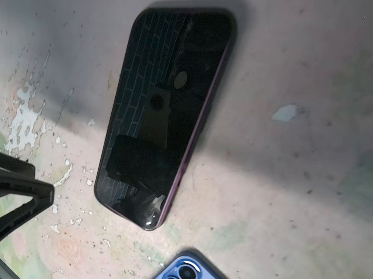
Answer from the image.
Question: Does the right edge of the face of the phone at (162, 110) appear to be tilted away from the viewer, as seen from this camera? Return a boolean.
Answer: False

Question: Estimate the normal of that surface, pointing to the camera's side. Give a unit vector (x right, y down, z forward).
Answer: x=-0.22, y=-0.02, z=-0.98

